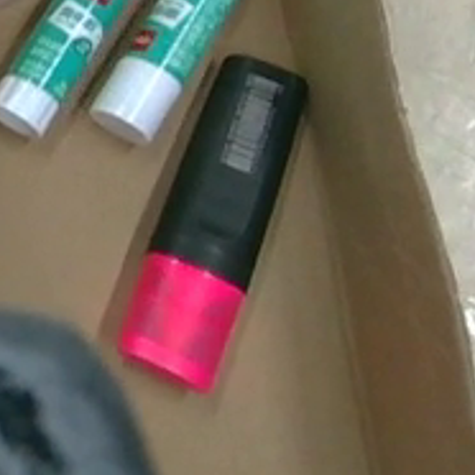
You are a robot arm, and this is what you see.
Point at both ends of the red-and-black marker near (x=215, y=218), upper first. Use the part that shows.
(x=269, y=63) and (x=159, y=375)
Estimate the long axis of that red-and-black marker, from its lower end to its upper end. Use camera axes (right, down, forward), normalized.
[0.33, -0.91, 0.24]
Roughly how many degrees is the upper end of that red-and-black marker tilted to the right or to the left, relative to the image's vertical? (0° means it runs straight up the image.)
To the right by 19 deg
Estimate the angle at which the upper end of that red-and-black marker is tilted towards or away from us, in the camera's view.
Away from us by 15 deg
